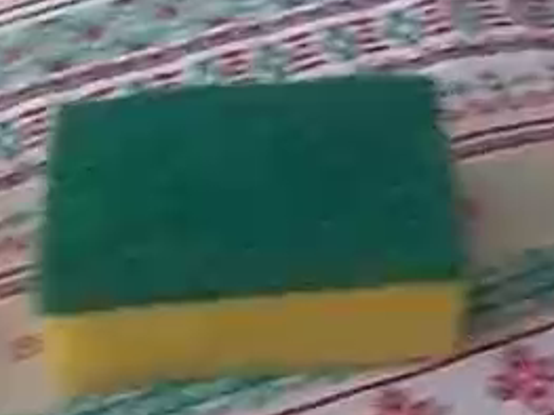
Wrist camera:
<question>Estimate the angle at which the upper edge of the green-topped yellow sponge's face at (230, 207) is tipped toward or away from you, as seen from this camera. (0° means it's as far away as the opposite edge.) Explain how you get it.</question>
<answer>Normal (right, down, forward): (-0.06, -0.65, -0.76)
Result: away by 41°</answer>
